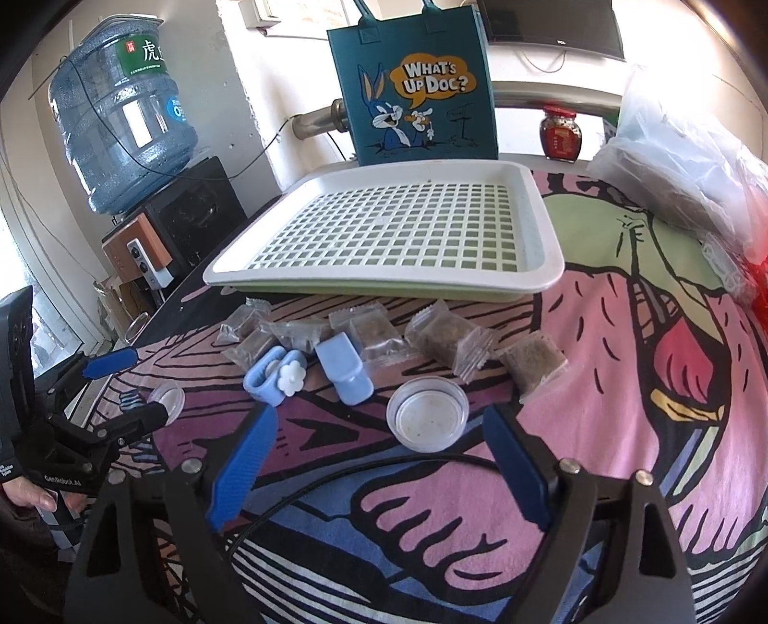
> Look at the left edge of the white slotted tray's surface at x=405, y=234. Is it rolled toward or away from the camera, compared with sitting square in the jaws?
away
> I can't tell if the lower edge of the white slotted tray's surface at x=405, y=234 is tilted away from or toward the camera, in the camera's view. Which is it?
toward
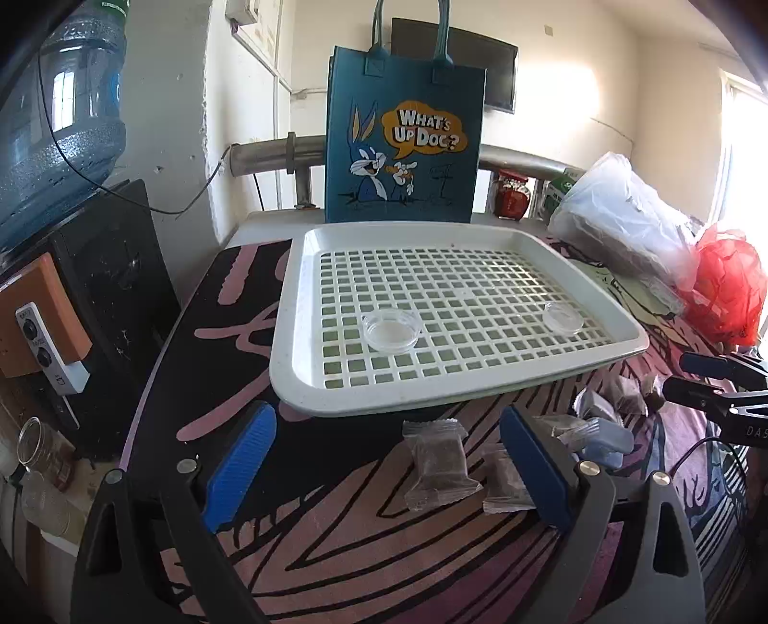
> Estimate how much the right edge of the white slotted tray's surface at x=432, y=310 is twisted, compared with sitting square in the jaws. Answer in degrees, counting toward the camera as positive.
-3
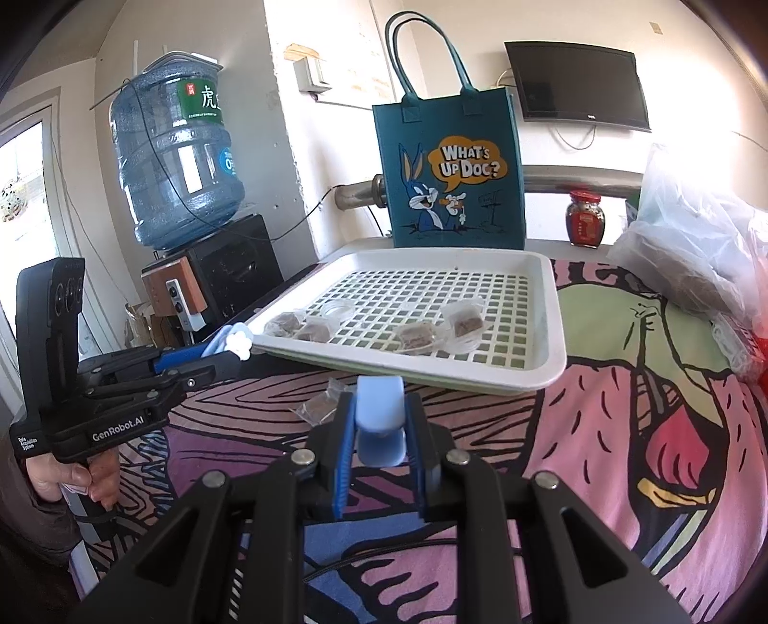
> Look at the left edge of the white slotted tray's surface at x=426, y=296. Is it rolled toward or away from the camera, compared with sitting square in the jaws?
away
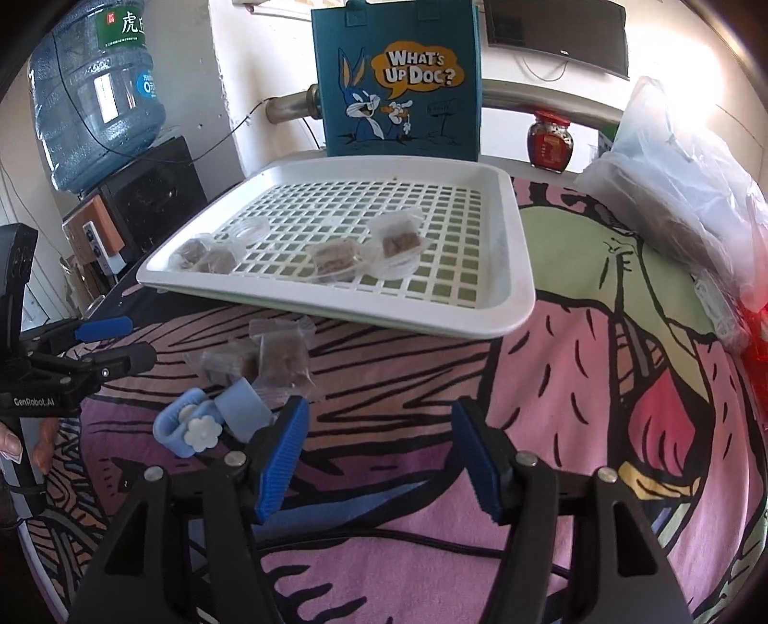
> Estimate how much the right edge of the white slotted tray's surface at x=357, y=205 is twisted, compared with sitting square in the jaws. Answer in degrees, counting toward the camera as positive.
5
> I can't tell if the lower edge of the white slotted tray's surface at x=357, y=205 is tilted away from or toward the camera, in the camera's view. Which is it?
toward
